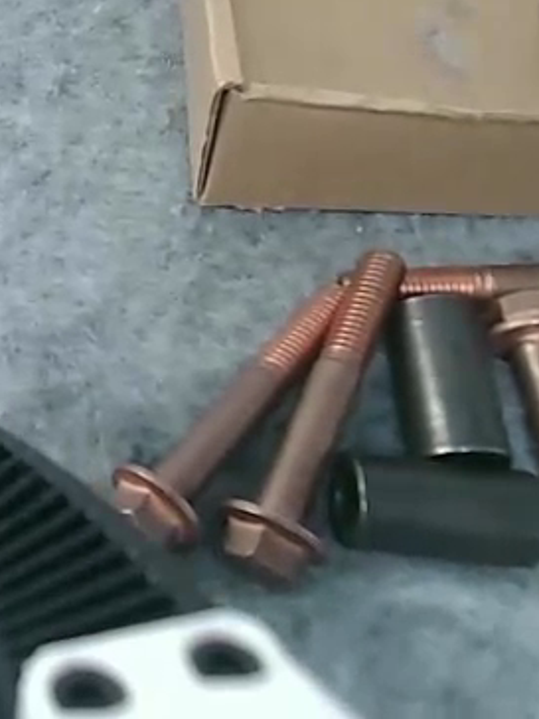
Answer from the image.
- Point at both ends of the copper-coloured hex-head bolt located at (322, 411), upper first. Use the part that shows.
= (388, 252) and (255, 570)
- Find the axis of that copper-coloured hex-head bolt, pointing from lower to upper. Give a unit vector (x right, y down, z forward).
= (0.36, -0.77, 0.53)
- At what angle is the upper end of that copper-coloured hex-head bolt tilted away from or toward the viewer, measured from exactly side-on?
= Away by 32 deg.
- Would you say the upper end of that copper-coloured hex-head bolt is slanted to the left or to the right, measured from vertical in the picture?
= Right.
